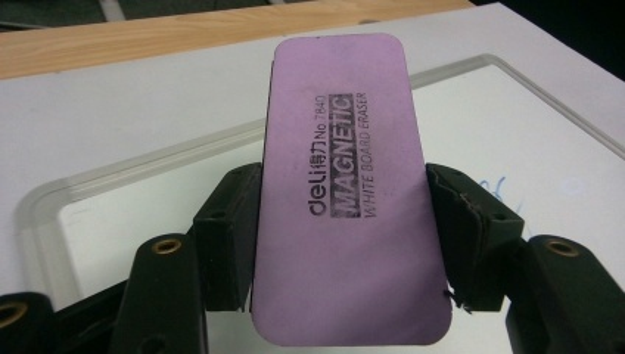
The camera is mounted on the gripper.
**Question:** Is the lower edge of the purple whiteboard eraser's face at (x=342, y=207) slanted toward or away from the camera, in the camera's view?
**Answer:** toward

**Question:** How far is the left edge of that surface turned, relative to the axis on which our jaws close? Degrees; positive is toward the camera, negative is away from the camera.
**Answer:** -2

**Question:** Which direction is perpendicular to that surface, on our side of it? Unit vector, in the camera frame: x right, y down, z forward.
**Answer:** x=-0.04, y=-0.40, z=-0.91

